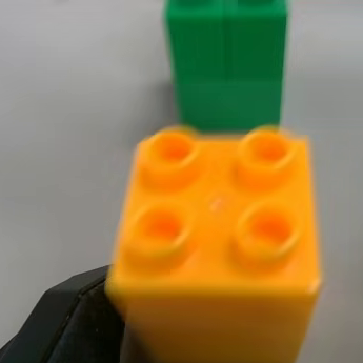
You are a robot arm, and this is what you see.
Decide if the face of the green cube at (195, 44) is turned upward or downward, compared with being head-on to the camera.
downward
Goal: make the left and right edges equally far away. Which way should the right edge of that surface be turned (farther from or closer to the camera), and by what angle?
turn it 5 degrees farther from the camera
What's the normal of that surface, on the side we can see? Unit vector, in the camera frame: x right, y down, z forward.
x=-0.10, y=0.68, z=-0.72
